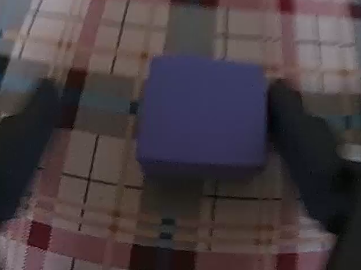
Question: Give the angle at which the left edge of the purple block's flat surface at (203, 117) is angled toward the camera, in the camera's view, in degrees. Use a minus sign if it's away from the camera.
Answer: 5

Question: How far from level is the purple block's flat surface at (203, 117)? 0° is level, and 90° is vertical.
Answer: 2 deg

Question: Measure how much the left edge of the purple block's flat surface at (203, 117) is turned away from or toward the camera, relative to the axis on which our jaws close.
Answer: away by 3 deg

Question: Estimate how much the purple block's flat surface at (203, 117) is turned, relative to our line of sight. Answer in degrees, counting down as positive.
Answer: -18

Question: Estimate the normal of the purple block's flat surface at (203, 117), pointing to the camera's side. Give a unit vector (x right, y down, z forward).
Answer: [0.02, -0.25, -0.97]

